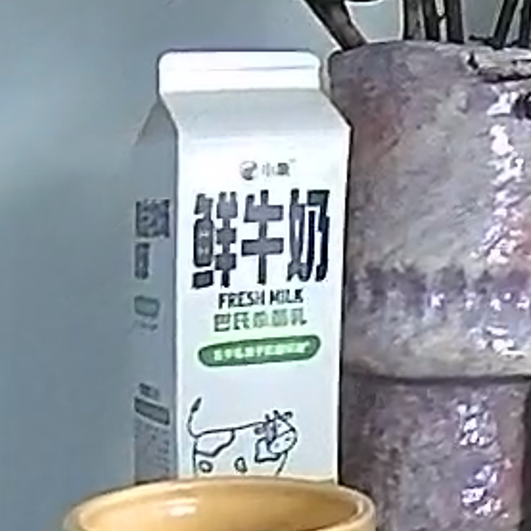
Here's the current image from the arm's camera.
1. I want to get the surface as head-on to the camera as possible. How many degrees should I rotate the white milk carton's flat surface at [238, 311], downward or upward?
turn it 4° up
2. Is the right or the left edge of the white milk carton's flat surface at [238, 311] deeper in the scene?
right
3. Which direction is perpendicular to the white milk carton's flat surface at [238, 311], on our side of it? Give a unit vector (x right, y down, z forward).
[0.34, 0.03, -0.94]
